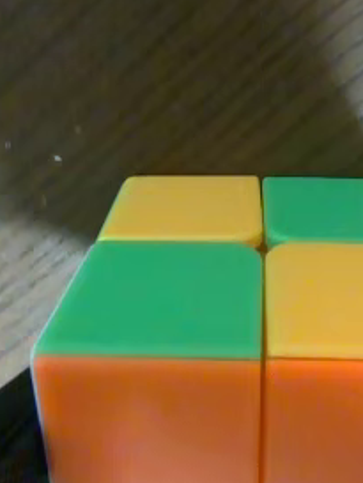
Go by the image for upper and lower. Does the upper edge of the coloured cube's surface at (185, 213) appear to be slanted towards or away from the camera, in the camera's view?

away from the camera

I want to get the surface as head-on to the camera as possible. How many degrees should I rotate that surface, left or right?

turn it right by 5°

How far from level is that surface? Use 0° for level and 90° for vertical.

89°

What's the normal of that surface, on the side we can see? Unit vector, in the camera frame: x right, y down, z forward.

[-0.04, -0.89, -0.46]

